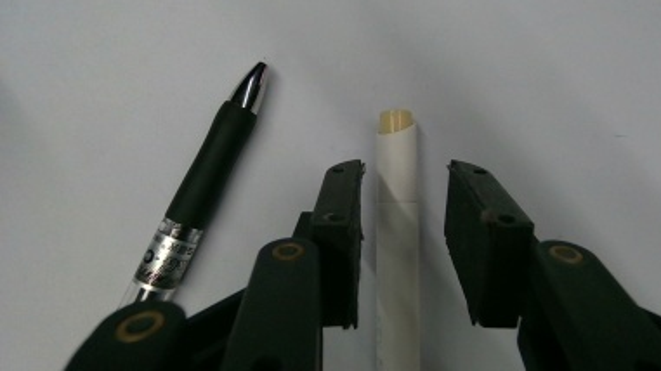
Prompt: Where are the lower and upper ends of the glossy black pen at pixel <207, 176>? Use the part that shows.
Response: <145, 304> and <262, 63>

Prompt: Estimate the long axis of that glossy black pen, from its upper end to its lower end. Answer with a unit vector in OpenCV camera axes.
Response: [-0.39, 0.92, -0.08]

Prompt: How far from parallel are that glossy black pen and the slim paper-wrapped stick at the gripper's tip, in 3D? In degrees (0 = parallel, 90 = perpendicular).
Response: 22 degrees

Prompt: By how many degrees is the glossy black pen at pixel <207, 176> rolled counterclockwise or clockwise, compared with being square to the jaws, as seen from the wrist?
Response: 24 degrees CW

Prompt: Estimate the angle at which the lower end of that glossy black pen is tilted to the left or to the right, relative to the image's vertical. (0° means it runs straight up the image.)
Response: 26 degrees left

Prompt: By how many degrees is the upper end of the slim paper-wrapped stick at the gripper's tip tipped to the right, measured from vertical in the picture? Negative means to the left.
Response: 0

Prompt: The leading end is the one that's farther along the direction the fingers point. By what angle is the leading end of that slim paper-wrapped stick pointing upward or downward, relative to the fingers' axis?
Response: 64 degrees up

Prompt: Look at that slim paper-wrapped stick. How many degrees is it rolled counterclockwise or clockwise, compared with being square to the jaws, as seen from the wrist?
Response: 0 degrees

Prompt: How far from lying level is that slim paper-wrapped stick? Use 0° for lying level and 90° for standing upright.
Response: 1 degree

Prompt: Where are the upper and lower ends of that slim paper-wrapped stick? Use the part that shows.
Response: <397, 109> and <398, 370>

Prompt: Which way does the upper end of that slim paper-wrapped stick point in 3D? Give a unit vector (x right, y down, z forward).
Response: [0.02, -1.00, 0.08]

